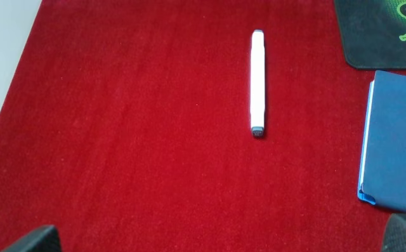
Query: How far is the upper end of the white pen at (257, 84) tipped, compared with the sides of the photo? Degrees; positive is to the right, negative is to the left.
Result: 0
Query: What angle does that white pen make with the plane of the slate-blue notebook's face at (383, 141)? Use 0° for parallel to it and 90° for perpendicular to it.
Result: 1 degree
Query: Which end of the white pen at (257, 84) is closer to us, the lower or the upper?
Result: lower
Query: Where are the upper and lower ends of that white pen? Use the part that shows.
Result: (257, 30) and (257, 136)
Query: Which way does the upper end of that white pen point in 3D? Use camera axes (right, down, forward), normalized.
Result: (0.06, -0.87, 0.49)
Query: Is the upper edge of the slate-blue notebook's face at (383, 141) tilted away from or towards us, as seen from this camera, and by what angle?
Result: 30 degrees away
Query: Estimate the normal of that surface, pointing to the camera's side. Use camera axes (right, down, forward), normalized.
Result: (-0.06, -0.51, -0.86)
